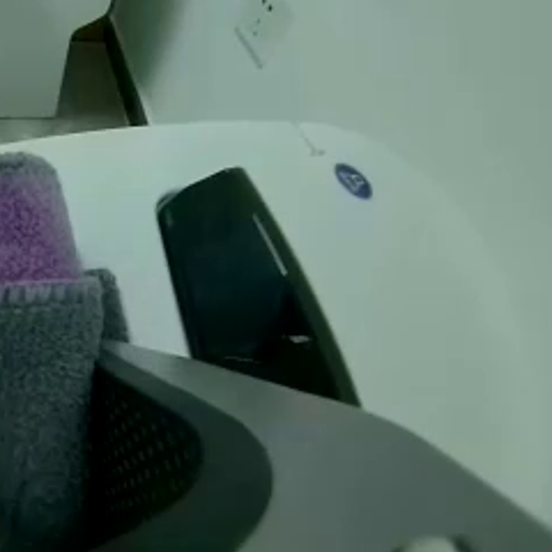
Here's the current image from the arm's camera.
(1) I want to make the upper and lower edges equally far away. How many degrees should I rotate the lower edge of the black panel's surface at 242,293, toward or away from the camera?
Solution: turn it 9 degrees away from the camera
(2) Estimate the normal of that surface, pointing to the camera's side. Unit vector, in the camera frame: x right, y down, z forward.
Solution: x=0.06, y=-0.20, z=-0.98
